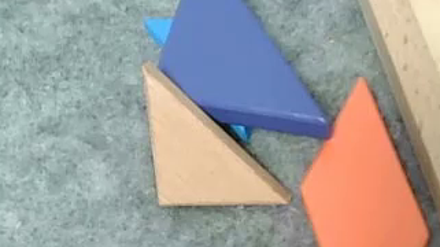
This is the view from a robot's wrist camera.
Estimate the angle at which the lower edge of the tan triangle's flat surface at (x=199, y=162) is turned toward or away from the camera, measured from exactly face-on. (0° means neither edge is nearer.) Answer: toward by 3°
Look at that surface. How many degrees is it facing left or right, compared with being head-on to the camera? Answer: left by 10°
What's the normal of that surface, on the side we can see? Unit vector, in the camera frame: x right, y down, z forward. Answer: [-0.15, -0.12, -0.98]
